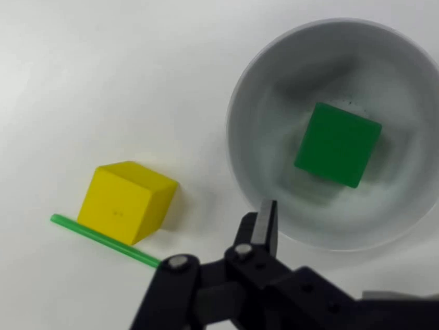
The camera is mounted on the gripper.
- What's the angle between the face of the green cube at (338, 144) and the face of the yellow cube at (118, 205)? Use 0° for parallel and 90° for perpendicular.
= 8 deg
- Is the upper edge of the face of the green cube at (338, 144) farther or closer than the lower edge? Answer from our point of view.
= closer
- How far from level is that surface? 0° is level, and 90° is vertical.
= 11 deg
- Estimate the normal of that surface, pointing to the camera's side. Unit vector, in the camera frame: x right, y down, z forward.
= (-0.26, 0.29, -0.92)
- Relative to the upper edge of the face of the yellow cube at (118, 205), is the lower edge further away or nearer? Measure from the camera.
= further away
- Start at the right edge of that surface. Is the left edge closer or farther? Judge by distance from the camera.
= farther
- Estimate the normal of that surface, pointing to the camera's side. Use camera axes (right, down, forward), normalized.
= (-0.24, 0.15, -0.96)
